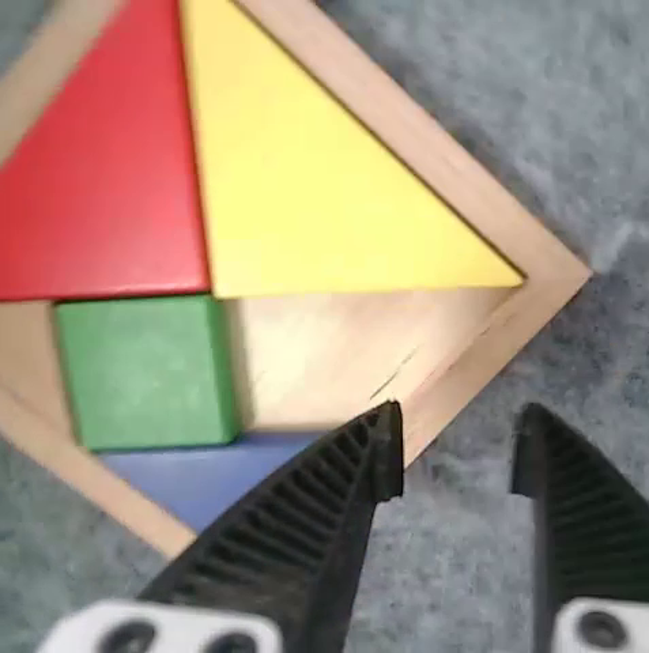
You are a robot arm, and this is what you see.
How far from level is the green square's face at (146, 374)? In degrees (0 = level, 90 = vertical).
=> 1°
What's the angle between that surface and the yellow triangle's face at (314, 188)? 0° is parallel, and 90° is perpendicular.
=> 1°
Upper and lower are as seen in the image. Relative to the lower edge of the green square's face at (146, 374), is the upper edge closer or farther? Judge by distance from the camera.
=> closer
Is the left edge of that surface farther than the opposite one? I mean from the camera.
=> yes
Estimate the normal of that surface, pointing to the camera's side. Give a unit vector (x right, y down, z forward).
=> x=-0.20, y=0.20, z=-0.96
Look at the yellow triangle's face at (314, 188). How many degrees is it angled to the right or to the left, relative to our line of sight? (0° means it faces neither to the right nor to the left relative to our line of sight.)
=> 12° to the left
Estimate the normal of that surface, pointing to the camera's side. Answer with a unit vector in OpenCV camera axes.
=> x=-0.20, y=0.23, z=-0.95
